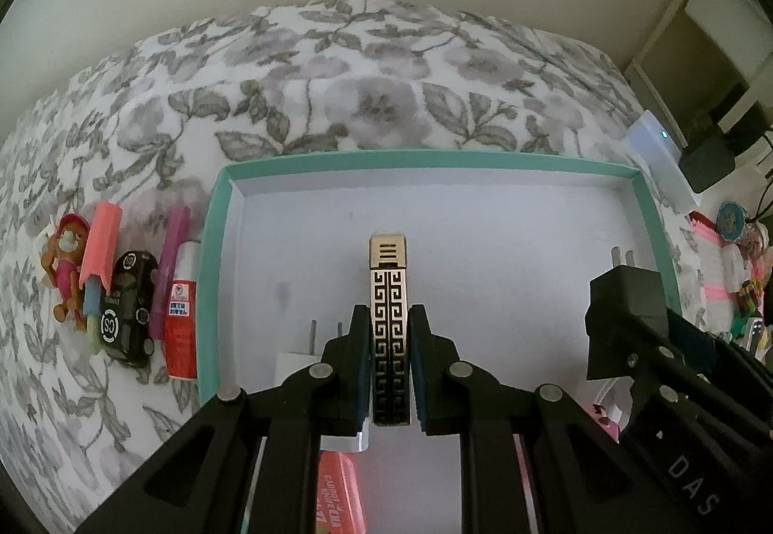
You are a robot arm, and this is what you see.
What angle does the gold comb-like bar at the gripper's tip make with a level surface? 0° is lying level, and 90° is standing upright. 3°.
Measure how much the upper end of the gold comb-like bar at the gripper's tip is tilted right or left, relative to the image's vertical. Left by 1°.
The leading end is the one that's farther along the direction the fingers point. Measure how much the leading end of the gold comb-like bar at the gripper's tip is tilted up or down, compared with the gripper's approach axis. Up by 57°.
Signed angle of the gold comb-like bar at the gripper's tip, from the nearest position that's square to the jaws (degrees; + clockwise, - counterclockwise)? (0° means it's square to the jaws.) -2
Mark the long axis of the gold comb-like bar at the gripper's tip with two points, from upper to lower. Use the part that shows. (x=387, y=233) and (x=392, y=425)
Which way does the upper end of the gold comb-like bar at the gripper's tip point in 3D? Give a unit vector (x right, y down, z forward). (-0.02, -0.98, 0.21)
